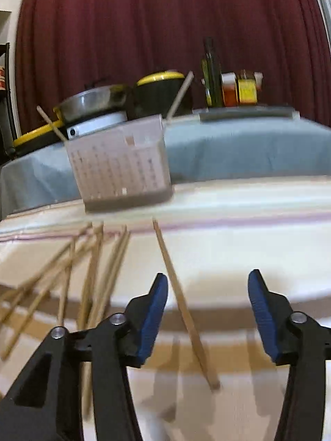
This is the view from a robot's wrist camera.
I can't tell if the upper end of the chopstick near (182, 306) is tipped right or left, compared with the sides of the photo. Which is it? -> left
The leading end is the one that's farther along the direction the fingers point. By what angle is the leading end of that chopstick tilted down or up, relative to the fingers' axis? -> 14 degrees up
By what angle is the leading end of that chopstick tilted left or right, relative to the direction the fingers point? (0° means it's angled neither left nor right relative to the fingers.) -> 20 degrees left
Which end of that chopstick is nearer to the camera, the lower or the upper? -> lower
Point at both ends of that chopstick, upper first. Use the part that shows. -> (155, 218) and (216, 389)
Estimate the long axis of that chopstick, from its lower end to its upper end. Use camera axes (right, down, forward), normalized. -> (-0.17, -0.44, 0.88)
